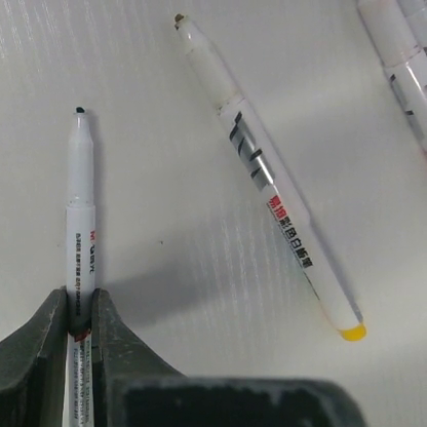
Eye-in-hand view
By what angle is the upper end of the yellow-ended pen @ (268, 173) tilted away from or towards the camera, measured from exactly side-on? Towards by 22°
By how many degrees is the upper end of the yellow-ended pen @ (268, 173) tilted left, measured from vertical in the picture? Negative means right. 29
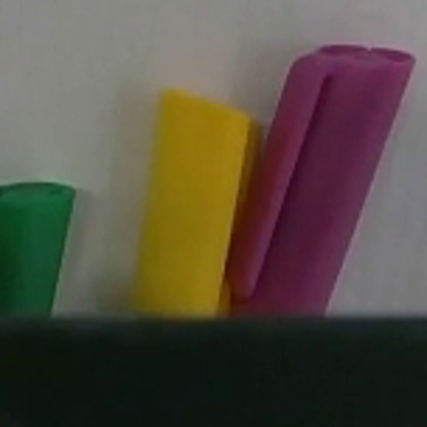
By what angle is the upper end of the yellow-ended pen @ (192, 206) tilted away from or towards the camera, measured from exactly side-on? Towards by 15°
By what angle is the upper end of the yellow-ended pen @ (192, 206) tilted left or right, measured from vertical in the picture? Right by 8°
